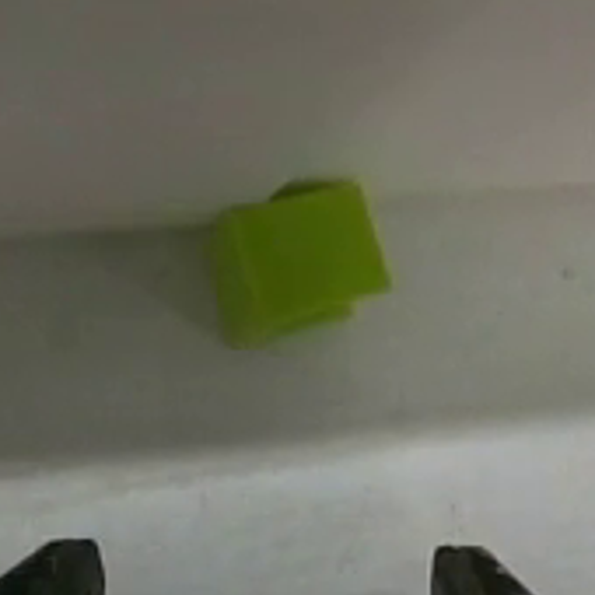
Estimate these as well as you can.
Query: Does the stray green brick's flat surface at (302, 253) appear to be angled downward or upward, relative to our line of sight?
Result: up
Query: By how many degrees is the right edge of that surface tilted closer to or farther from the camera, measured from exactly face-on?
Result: 11 degrees farther
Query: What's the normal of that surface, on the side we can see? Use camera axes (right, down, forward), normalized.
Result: (0.19, -0.12, -0.97)
